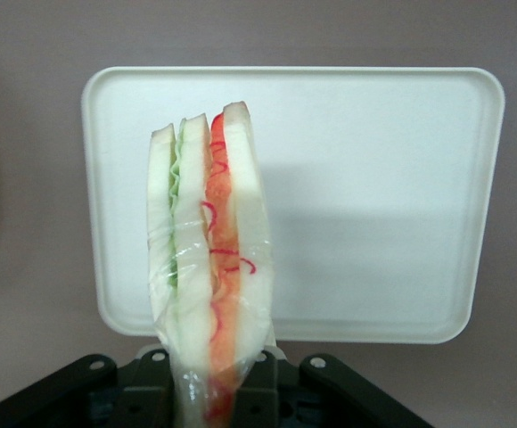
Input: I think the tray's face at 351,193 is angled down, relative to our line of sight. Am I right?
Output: yes
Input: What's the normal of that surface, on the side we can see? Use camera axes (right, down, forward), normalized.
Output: (0.00, 0.19, -0.98)
